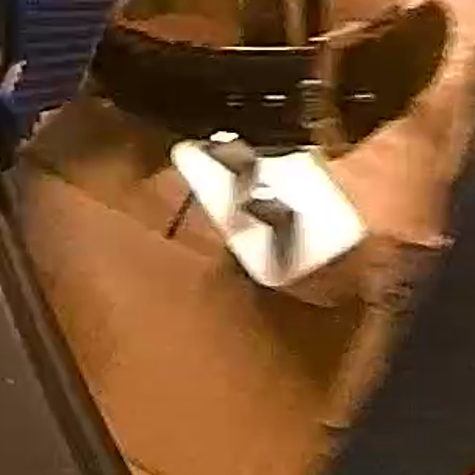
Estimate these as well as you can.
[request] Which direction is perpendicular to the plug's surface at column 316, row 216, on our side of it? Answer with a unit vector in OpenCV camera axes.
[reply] [-0.15, -0.25, -0.96]
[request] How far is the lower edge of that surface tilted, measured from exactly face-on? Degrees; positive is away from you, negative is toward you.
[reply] -16
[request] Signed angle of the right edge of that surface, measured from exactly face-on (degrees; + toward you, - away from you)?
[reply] 5
